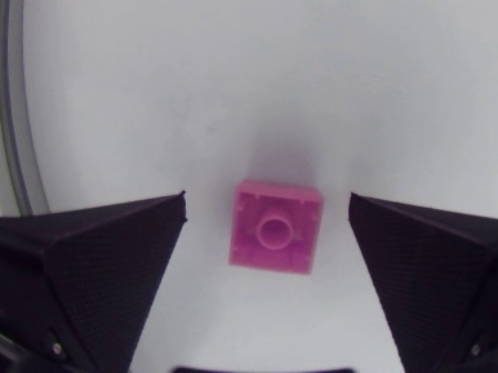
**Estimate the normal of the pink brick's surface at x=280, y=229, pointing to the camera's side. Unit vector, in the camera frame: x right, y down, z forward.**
[-0.06, 0.25, -0.97]

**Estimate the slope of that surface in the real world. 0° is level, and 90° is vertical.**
5 degrees

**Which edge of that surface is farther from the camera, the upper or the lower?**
The lower edge

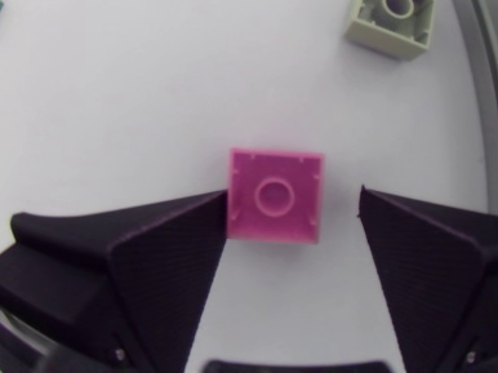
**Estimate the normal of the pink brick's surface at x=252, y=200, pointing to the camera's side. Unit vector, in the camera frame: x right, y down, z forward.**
[-0.12, 0.12, -0.99]

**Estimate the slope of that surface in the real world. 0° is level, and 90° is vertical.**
2 degrees

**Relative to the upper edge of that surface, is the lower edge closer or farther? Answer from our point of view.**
Farther

